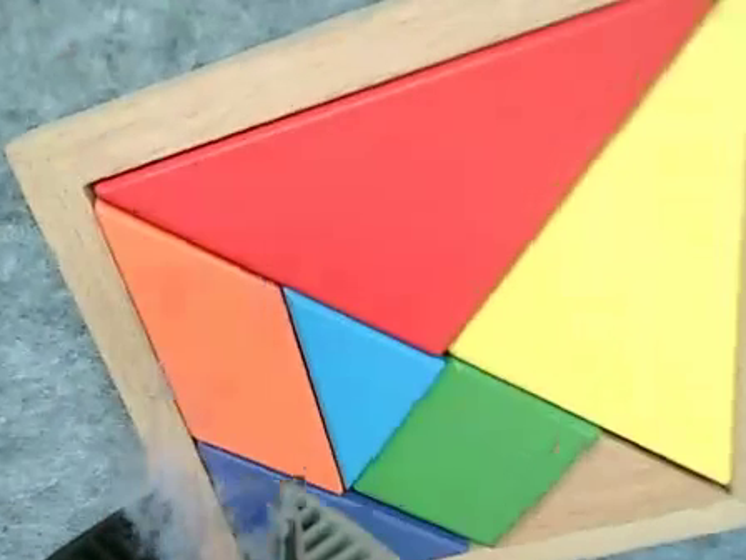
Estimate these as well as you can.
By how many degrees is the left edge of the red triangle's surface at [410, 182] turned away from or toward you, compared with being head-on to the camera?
toward by 10 degrees
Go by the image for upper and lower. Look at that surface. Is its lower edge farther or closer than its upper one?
farther
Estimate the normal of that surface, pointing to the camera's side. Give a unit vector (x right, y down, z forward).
(0.13, 0.40, -0.91)
